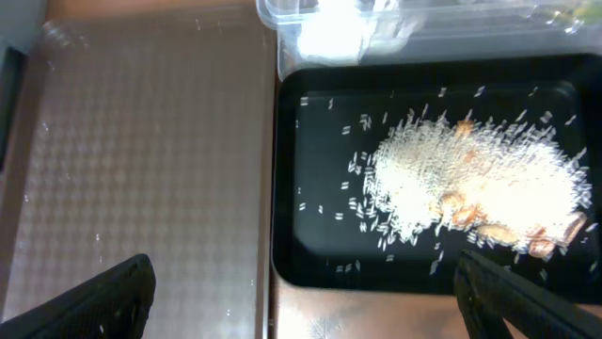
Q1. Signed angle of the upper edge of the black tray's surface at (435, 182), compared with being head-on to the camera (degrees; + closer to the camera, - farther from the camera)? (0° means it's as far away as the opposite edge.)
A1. -8

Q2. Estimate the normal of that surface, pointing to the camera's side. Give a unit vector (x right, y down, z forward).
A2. [-0.15, -0.17, -0.97]

